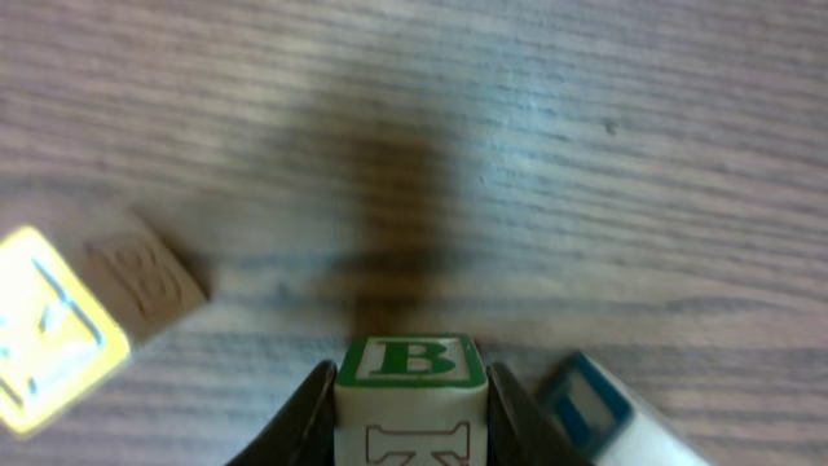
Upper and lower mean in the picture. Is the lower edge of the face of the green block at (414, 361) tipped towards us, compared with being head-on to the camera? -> Yes.
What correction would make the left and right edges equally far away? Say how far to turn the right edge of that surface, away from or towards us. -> Turn it 1 degree towards us.
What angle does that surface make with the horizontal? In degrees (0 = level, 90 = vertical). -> 90 degrees.
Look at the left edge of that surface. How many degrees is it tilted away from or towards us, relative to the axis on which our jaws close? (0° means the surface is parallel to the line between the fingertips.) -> 0 degrees.
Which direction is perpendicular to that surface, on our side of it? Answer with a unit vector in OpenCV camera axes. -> (0.00, -0.99, -0.12)
